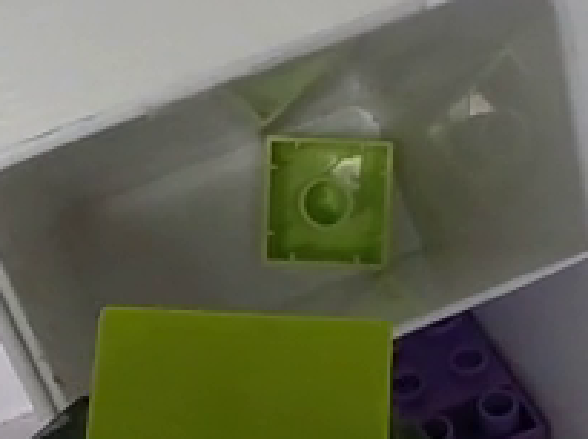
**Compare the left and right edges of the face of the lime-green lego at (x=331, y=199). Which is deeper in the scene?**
right

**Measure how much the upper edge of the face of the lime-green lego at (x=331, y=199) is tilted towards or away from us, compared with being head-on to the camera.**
0 deg

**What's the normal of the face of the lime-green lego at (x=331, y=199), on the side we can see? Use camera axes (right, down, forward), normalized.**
(0.21, 0.02, -0.98)

